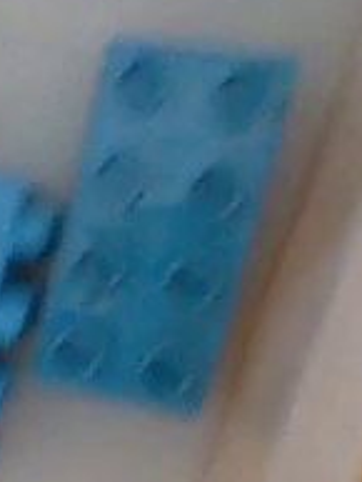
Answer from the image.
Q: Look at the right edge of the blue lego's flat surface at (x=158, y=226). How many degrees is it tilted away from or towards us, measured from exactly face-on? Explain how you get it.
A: Normal (right, down, forward): x=-0.03, y=-0.01, z=-1.00
Result: Towards us by 3 degrees
